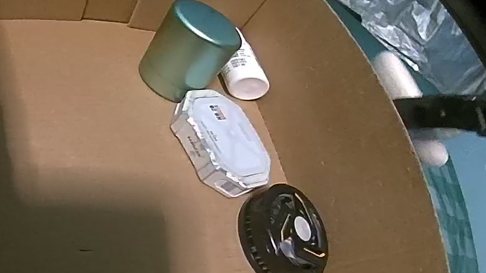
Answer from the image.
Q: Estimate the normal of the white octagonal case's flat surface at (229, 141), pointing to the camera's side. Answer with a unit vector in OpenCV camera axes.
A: (0.58, -0.50, -0.64)
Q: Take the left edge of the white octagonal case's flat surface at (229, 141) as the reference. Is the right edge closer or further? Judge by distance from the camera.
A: further
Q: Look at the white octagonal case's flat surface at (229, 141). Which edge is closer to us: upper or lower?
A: the lower edge
